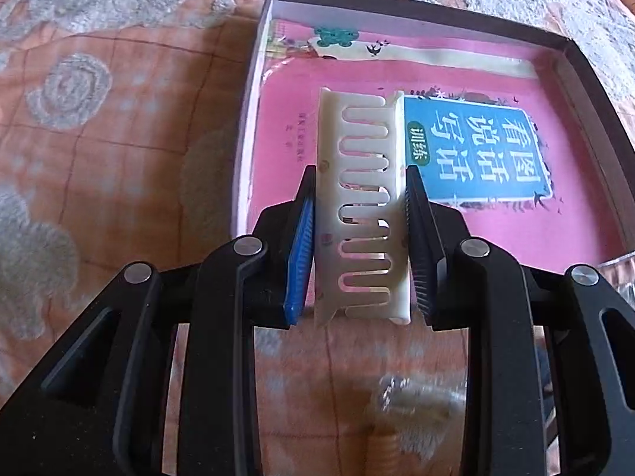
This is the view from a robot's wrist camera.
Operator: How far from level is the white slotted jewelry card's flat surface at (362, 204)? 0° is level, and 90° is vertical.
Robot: 23 degrees
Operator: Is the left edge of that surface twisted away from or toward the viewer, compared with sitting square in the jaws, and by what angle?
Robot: toward the viewer by 4 degrees
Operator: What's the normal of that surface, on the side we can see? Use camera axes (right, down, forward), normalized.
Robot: [-0.03, 0.07, -1.00]
